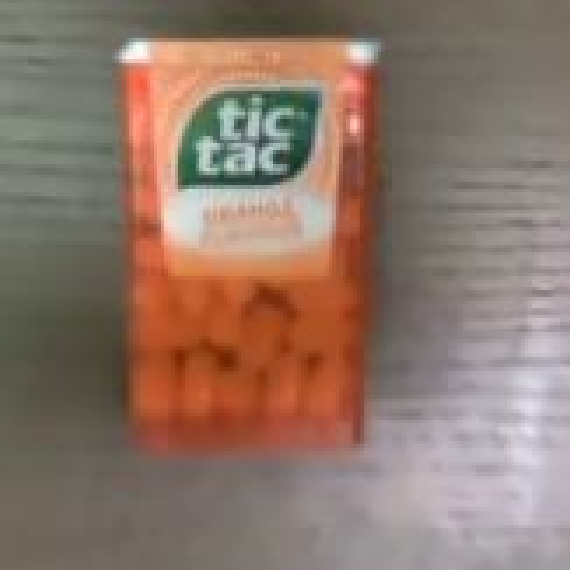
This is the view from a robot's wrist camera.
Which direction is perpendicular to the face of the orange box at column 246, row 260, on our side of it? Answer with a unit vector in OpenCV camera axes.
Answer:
x=0.03, y=0.29, z=-0.96
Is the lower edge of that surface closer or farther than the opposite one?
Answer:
farther
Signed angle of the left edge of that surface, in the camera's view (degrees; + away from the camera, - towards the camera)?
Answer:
0
